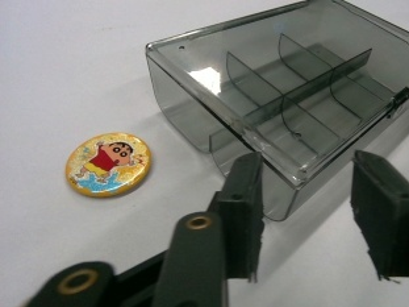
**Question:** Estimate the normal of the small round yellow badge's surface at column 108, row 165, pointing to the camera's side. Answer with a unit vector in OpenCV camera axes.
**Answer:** x=-0.03, y=-0.60, z=-0.80

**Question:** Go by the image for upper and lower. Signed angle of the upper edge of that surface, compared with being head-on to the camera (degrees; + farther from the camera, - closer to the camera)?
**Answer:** 36

